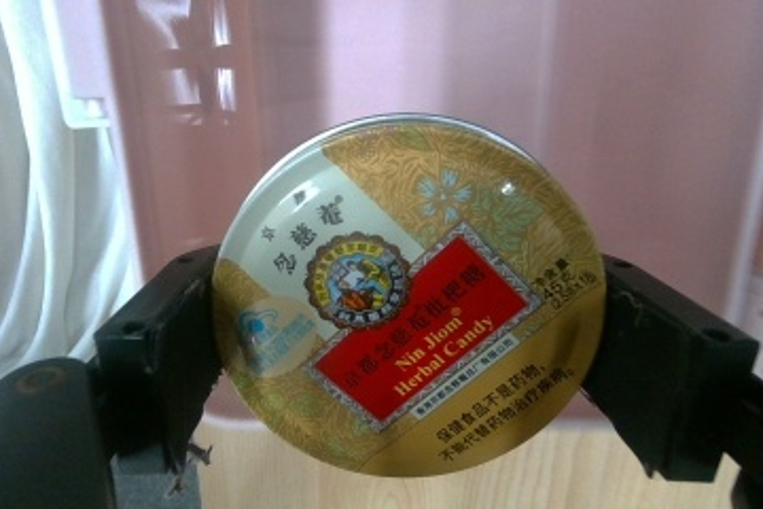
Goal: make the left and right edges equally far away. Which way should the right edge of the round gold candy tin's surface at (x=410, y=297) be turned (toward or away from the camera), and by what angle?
Turn it 4° toward the camera
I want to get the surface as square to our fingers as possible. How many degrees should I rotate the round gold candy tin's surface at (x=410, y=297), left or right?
Turn it 3° right
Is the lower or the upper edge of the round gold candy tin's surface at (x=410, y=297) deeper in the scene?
Lower
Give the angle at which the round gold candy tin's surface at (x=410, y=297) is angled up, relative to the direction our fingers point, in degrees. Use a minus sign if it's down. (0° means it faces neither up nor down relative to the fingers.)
0
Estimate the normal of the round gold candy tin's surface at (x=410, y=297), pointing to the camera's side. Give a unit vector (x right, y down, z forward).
x=0.01, y=0.30, z=-0.95
